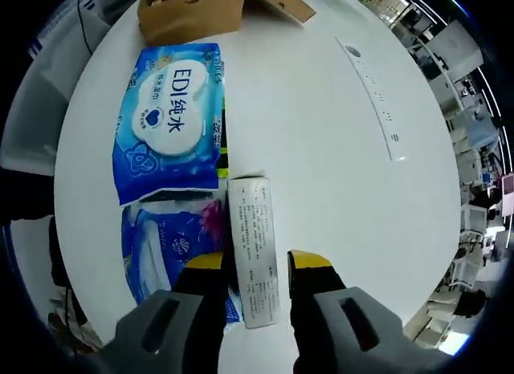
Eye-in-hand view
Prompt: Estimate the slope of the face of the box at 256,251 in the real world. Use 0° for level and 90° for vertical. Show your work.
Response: Normal (right, down, forward): [0.21, -0.10, -0.97]
Up: [0.15, -0.10, -0.98]
Result: 4°

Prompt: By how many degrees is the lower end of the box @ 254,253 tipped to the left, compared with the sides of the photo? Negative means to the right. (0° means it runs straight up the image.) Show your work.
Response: Ends: lower 264,327; upper 247,177
Result: -7

